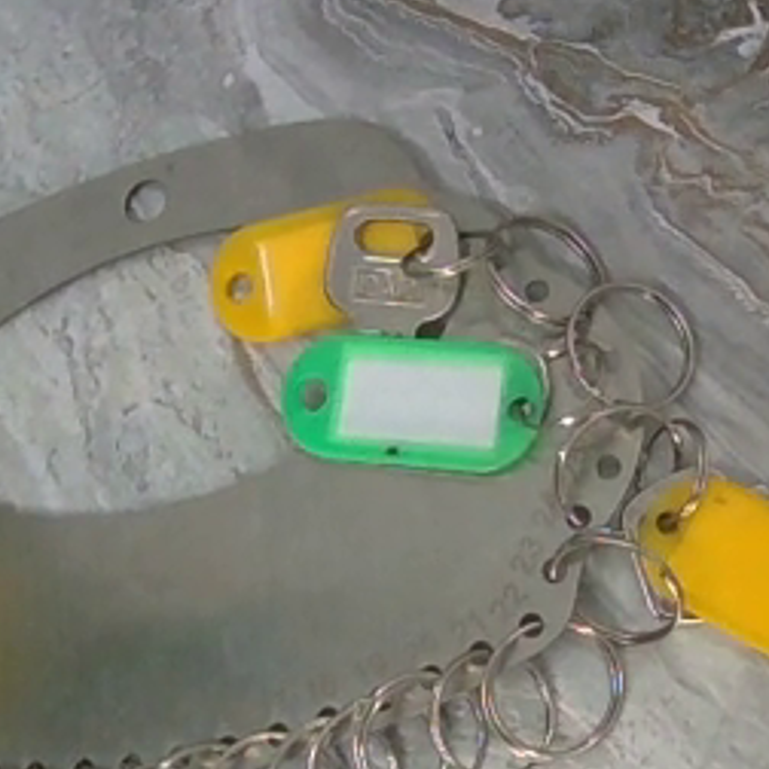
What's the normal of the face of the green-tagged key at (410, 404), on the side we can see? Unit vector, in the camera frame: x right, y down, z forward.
[-0.42, -0.18, -0.89]
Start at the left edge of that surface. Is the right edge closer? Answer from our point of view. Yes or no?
yes
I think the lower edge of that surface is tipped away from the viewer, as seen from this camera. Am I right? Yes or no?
no
